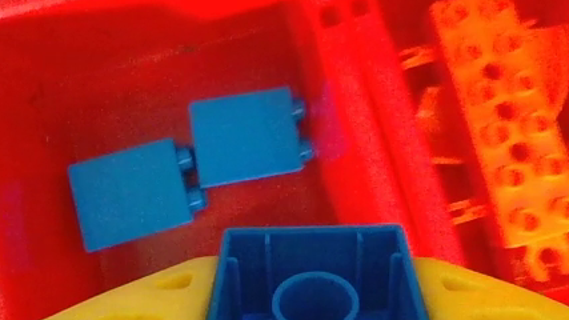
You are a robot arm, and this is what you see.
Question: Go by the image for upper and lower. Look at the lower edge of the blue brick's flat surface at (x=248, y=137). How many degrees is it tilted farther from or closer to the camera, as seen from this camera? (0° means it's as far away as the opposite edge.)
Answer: 4° closer

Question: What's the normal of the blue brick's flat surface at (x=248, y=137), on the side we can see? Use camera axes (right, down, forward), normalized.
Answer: (0.05, -0.04, -1.00)

